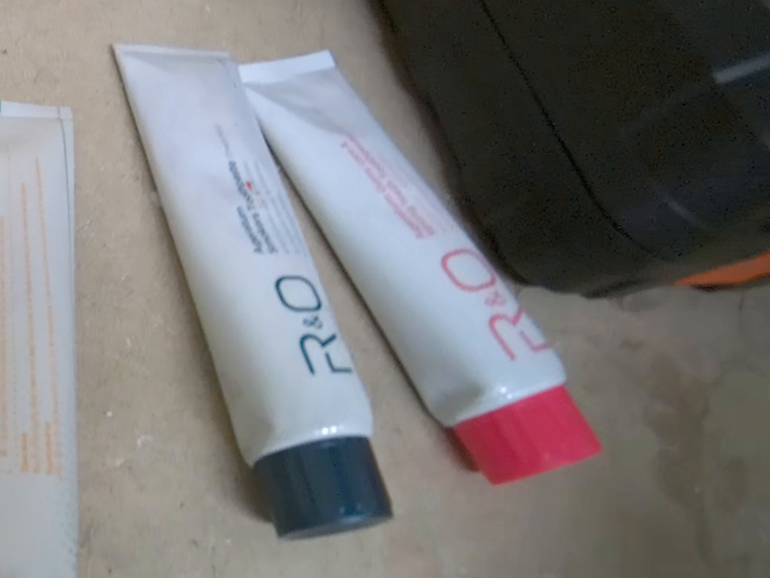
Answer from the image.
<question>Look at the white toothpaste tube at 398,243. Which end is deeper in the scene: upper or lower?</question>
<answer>Upper.</answer>
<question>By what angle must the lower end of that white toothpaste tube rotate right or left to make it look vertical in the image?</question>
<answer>Turn it left by 34°.</answer>
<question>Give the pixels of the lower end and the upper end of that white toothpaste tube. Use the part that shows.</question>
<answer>549,470 and 266,45</answer>
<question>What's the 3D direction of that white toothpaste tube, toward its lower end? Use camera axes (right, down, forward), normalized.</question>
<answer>x=0.48, y=0.83, z=-0.29</answer>
